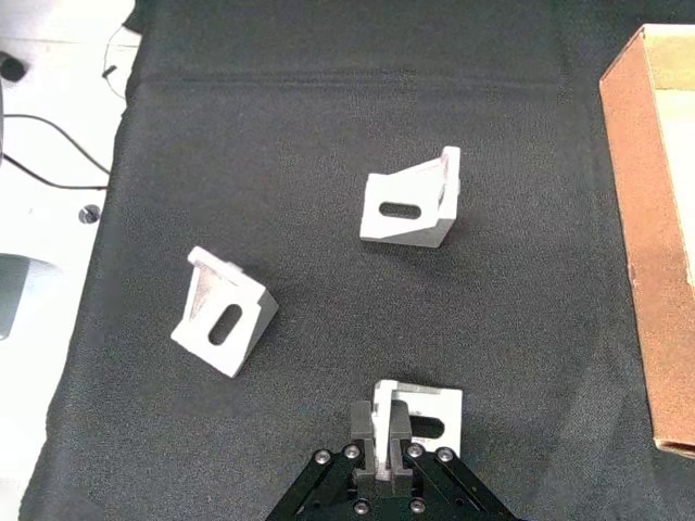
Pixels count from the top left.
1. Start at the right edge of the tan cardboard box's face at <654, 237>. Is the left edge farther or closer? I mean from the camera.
Farther.
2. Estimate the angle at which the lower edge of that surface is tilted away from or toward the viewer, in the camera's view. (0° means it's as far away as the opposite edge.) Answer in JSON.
{"direction": "toward", "degrees": 5}
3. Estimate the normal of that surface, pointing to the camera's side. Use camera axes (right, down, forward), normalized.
x=-1.00, y=-0.03, z=0.03
